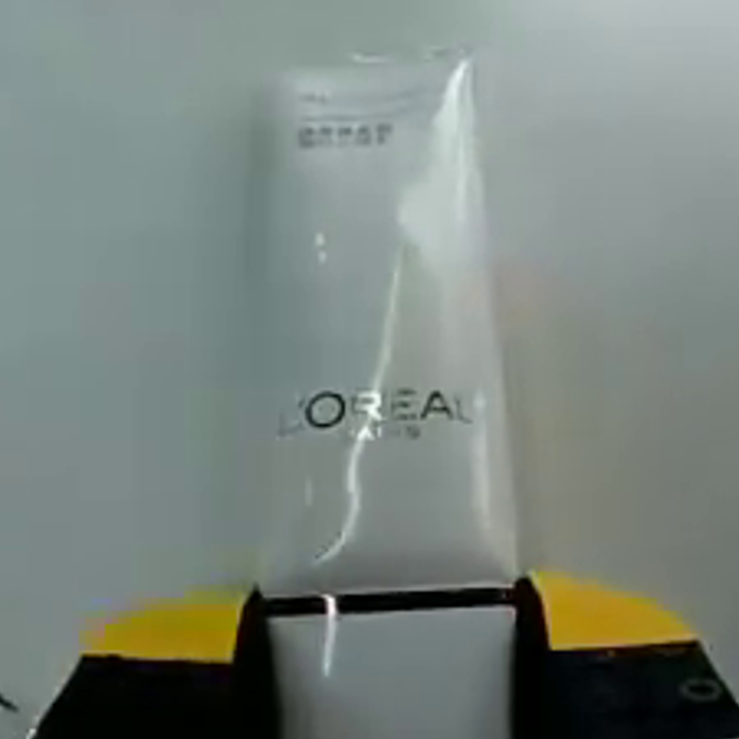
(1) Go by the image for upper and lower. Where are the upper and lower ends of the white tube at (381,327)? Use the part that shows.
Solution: (370,59) and (393,595)
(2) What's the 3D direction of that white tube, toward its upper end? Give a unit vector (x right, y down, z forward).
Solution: (-0.03, -0.89, 0.46)
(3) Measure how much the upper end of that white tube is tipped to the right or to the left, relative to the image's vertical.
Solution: 2° left
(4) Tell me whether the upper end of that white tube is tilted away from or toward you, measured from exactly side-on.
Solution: away
